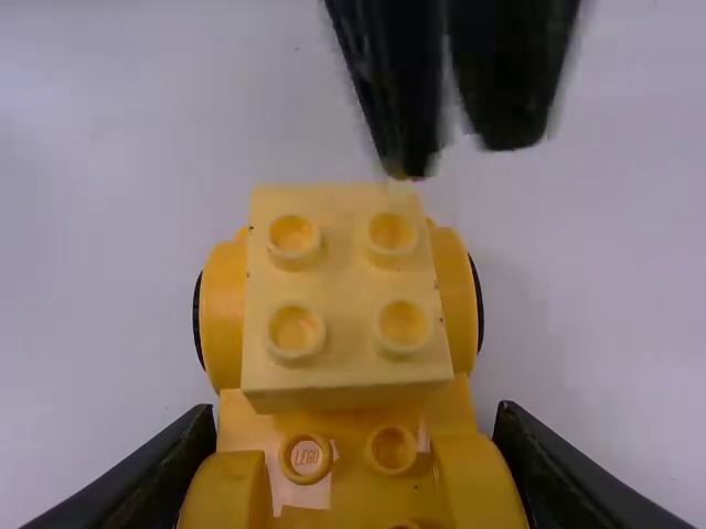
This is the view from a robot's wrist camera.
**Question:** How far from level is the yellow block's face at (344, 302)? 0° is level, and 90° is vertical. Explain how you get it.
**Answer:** Normal (right, down, forward): x=0.05, y=-0.41, z=-0.91
Up: x=-0.03, y=-0.49, z=-0.87
Result: 7 degrees

